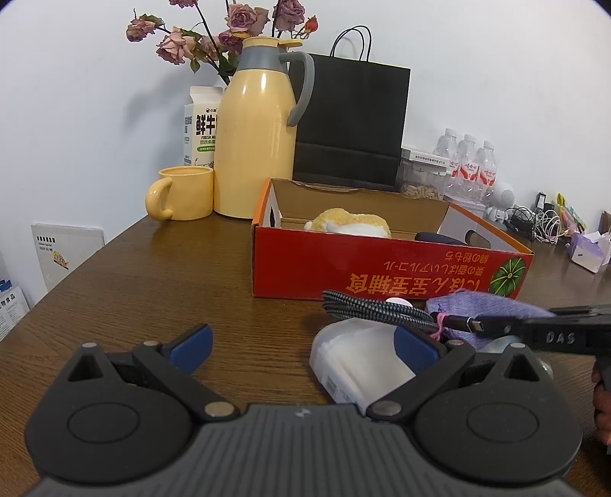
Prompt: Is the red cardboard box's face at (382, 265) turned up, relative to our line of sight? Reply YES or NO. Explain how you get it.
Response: Normal (right, down, forward): [0.06, 0.45, -0.89]
Result: NO

